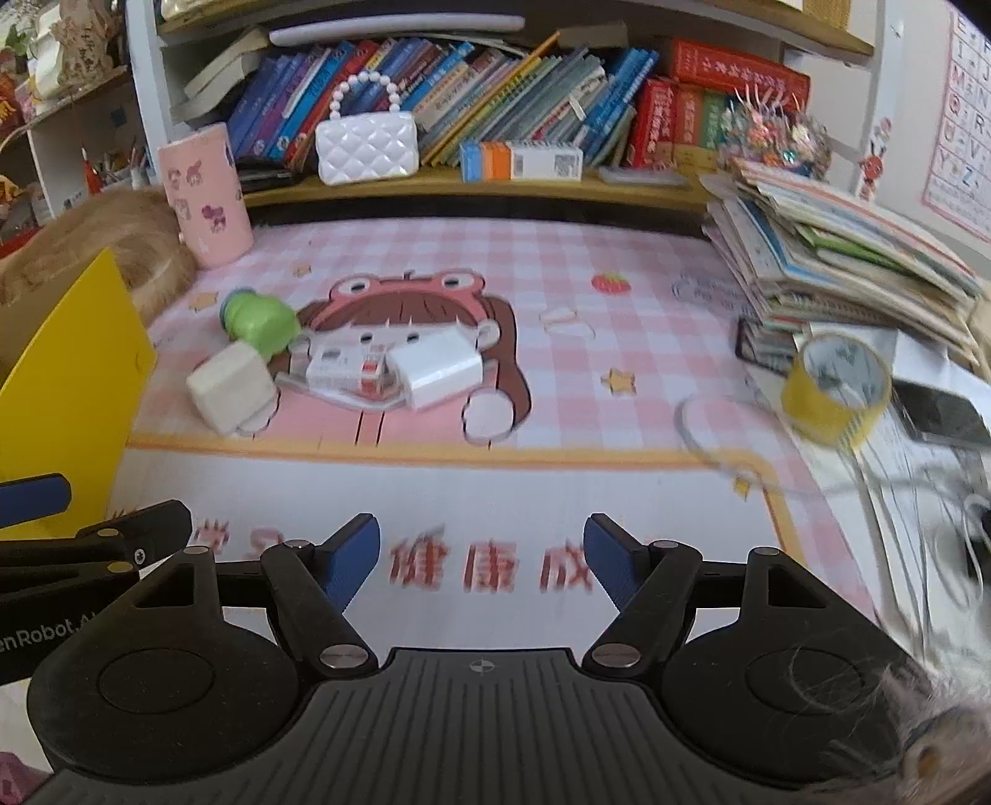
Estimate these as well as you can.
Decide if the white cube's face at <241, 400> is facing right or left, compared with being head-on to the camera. Right.
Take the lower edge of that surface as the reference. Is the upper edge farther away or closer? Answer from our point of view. Closer.
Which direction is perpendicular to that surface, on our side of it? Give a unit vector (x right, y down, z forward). (0.79, 0.40, -0.46)
